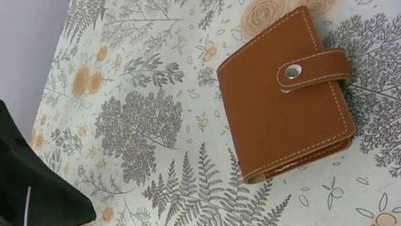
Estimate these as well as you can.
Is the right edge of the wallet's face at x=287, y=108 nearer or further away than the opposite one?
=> Nearer.
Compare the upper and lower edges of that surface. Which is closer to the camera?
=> The lower edge.
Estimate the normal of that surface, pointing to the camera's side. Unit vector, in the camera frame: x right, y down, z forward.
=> [-0.64, -0.24, -0.73]
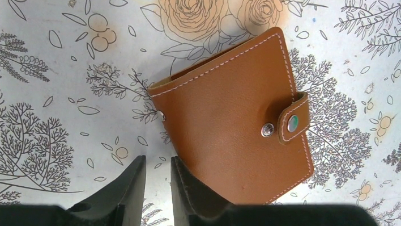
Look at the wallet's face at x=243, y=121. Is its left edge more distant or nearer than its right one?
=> Nearer.
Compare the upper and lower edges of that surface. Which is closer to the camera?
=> The upper edge.
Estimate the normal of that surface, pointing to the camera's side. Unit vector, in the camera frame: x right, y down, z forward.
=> [0.37, 0.25, -0.90]
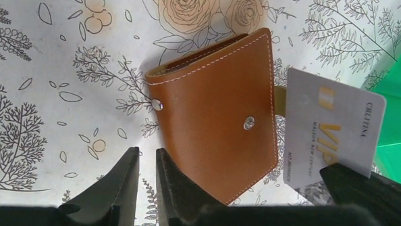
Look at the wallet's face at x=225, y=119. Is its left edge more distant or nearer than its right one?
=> Nearer.
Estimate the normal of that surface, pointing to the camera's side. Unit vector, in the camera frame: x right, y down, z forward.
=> [0.60, 0.31, -0.74]
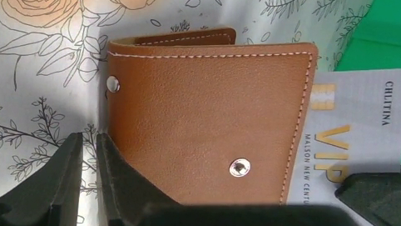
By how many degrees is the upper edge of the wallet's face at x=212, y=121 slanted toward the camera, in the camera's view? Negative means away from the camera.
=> 27
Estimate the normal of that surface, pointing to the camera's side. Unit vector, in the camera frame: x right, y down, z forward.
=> [0.28, 0.41, -0.86]
